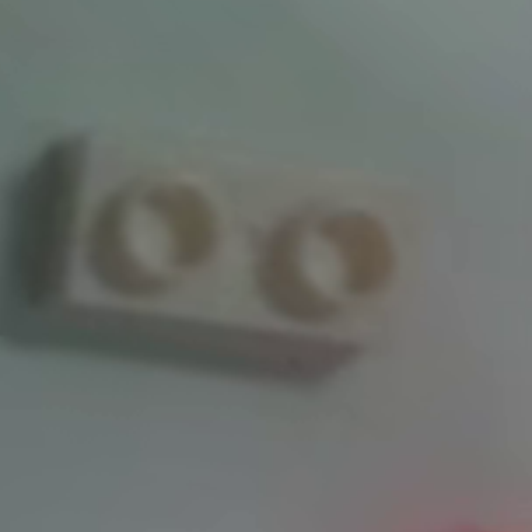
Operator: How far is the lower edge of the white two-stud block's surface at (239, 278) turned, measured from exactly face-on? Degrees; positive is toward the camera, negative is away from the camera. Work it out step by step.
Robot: Normal (right, down, forward): [0.28, -0.05, -0.96]
Result: 3
